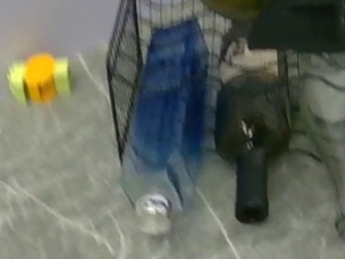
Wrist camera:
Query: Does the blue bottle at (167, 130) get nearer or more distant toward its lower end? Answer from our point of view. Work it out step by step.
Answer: Ends: lower (150, 234); upper (185, 18)
Axis, upper to lower (right, down, forward): x=-0.09, y=0.71, z=-0.70
Result: nearer
